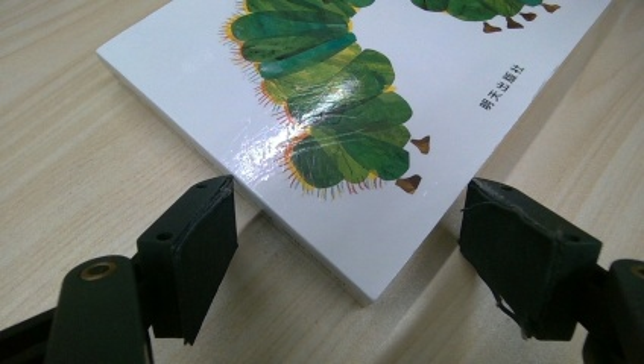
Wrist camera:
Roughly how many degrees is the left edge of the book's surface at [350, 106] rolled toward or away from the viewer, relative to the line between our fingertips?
Toward the viewer by 1 degree

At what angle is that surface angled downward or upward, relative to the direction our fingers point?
Upward by 40 degrees

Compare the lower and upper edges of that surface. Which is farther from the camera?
The upper edge

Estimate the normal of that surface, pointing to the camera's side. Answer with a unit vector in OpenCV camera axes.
x=0.02, y=-0.39, z=-0.92

